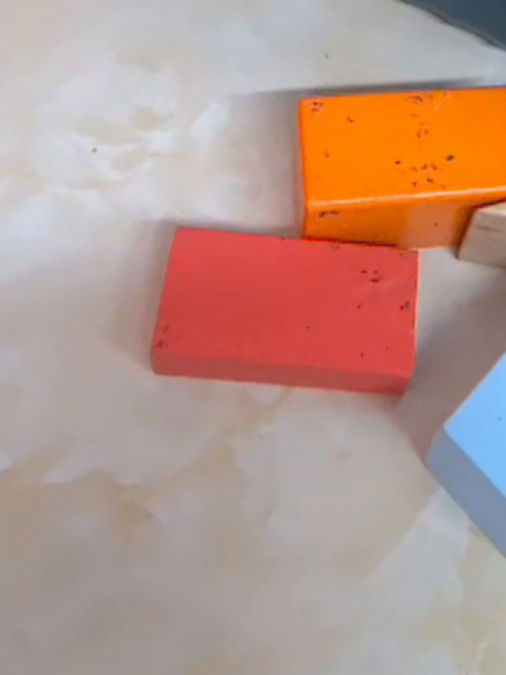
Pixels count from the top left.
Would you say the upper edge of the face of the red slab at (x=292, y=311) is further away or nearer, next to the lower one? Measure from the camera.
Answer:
Further away
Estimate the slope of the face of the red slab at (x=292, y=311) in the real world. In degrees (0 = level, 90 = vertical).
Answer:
3°
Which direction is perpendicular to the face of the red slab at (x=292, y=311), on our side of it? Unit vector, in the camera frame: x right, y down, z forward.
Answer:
(-0.01, -0.27, -0.96)
